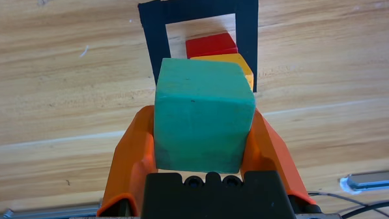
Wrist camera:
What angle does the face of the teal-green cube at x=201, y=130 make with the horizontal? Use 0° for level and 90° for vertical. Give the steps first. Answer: Normal (right, down, forward): (0.01, 0.54, -0.84)
Up: (0.06, 0.54, -0.84)
Result: 3 degrees
